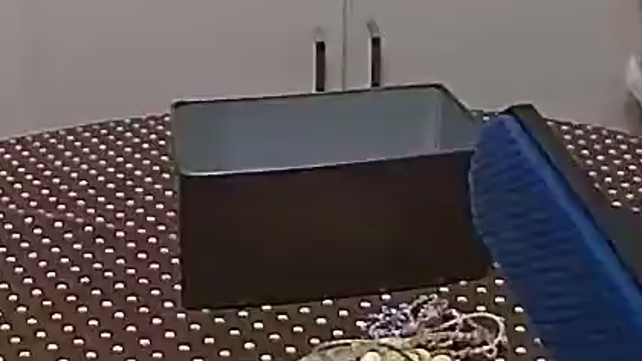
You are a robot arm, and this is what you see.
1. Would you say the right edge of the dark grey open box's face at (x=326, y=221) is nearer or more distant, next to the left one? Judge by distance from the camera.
more distant
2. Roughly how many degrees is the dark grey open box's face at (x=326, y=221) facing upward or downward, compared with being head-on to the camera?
28 degrees downward
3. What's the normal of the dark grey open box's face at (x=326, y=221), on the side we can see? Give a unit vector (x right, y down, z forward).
x=0.21, y=0.42, z=-0.88
